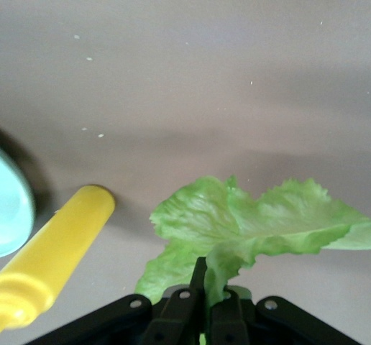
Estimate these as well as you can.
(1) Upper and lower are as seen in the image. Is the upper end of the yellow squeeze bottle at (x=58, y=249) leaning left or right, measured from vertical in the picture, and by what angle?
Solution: Right by 35 degrees.
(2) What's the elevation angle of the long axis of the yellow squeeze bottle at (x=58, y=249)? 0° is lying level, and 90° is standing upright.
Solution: 86 degrees.
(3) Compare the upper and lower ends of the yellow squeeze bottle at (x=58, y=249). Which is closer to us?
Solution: Lower.
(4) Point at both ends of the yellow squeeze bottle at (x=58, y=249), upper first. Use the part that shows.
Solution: (x=101, y=187) and (x=0, y=330)
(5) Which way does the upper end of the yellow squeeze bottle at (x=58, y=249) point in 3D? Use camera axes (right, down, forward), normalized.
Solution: [0.14, -0.52, 0.84]
